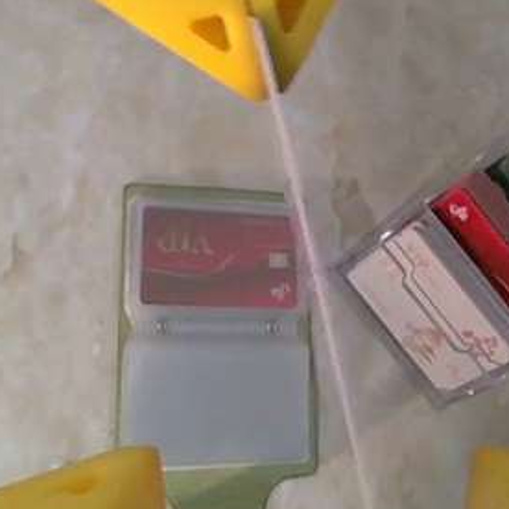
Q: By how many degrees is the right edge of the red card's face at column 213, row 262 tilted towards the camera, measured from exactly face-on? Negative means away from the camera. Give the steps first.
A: Normal (right, down, forward): (0.23, -0.28, -0.93)
Result: -11
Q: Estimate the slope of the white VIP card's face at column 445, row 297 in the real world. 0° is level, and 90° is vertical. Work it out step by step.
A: Normal (right, down, forward): (-0.51, 0.41, -0.76)
Up: (0.25, -0.21, -0.95)
Result: 59 degrees
